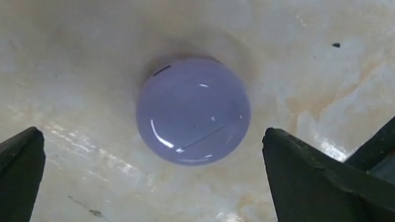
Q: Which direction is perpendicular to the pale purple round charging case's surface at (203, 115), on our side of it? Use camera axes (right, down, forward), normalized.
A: [0.09, 0.51, -0.86]
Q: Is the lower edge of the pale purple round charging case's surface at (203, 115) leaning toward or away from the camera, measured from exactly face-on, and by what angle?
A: Away from the camera by 31 degrees.
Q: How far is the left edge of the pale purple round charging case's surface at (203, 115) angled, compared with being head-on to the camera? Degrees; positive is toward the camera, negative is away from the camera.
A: 7
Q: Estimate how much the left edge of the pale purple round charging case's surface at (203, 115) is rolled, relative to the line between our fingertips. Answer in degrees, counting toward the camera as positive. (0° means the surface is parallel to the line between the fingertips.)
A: 1
